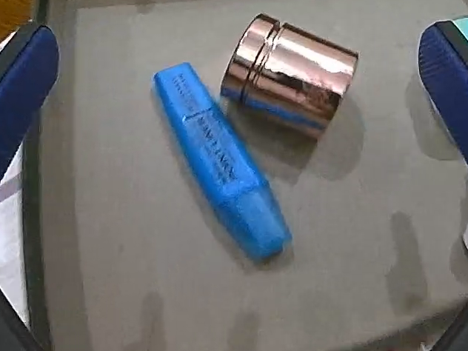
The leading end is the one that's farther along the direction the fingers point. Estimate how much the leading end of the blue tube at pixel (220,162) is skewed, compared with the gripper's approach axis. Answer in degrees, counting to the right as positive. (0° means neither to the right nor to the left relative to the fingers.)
-30
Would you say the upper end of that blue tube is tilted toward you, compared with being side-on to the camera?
No.
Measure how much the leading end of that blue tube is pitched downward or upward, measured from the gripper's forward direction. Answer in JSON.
{"direction": "up", "degrees": 24}
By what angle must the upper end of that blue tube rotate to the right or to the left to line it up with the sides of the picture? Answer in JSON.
{"turn": "right", "degrees": 30}
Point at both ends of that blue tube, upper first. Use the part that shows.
(168,67) and (276,254)
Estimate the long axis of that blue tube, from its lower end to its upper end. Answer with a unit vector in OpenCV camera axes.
x=-0.47, y=-0.85, z=0.23
